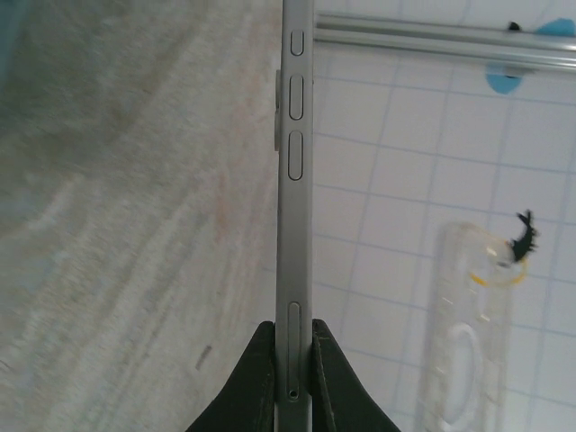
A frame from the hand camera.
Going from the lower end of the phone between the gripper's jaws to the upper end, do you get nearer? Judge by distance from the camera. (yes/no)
No.

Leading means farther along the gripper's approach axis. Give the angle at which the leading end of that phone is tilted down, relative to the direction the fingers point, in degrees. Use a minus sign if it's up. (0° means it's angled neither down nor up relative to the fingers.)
-57

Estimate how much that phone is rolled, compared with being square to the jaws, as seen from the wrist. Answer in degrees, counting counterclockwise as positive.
-1

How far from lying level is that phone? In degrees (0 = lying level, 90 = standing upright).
12°.

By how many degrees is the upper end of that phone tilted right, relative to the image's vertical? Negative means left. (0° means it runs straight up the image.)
1

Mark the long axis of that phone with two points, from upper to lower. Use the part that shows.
(296, 0) and (293, 431)

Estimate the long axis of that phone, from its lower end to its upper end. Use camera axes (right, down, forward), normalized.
x=0.01, y=-0.99, z=0.10

